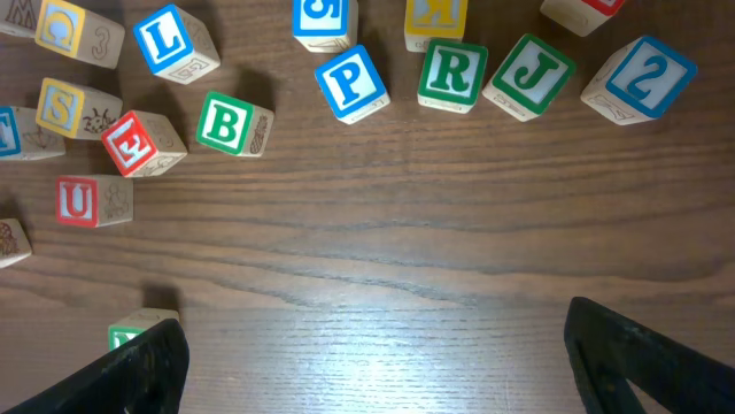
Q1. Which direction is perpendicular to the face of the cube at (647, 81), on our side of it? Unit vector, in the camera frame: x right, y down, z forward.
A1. [-0.15, 0.10, -0.98]

